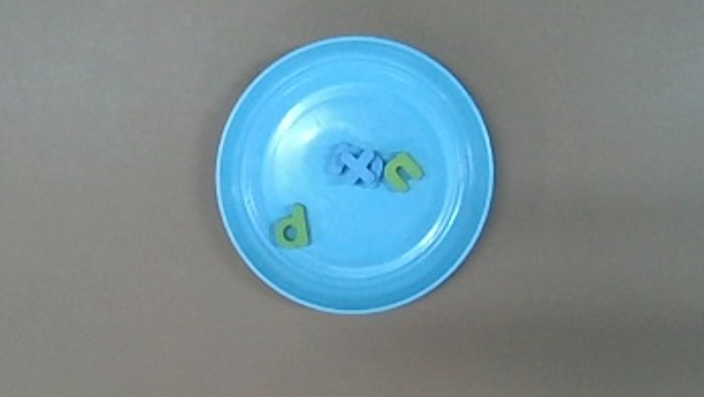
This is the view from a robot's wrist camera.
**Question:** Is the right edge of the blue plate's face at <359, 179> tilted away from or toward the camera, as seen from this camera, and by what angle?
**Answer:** 1° away

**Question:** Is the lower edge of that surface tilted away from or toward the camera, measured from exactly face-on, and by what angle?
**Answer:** 4° away

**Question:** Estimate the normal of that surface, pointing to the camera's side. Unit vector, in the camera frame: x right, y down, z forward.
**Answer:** x=0.00, y=0.09, z=-1.00

